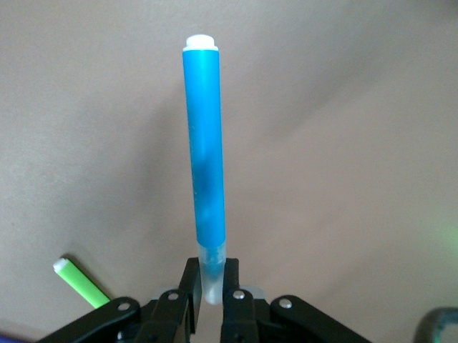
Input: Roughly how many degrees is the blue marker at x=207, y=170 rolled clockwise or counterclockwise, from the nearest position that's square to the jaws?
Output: Counterclockwise by 1°.
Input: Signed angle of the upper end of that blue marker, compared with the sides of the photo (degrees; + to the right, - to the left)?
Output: -3
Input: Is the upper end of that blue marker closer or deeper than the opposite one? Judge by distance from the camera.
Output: Closer.
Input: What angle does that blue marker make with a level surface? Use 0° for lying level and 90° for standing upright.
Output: 2°.
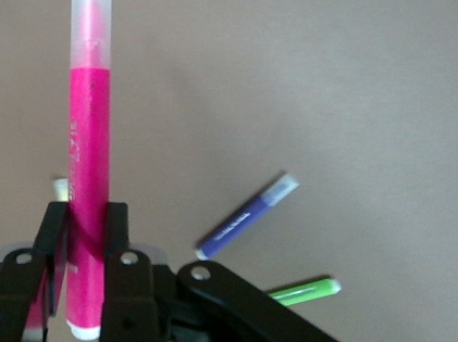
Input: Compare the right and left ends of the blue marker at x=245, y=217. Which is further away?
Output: The left end.
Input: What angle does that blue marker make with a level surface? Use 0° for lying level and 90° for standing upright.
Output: 1°.
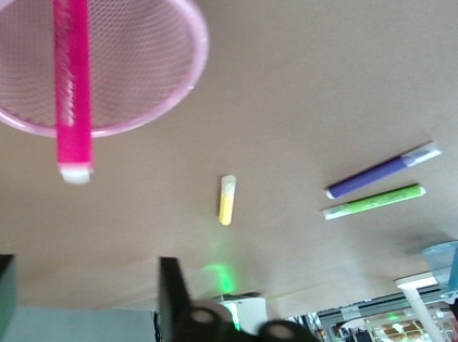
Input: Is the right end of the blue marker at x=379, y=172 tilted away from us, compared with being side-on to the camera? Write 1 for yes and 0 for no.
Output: 0
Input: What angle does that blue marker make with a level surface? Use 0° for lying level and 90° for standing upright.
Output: 0°.
